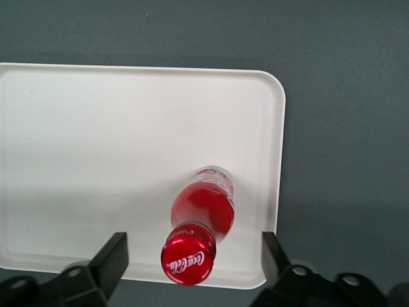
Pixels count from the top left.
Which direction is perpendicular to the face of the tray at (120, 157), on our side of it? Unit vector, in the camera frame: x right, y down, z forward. [-0.06, 0.08, -1.00]
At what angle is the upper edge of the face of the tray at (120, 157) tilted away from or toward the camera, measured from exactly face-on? Toward by 6 deg
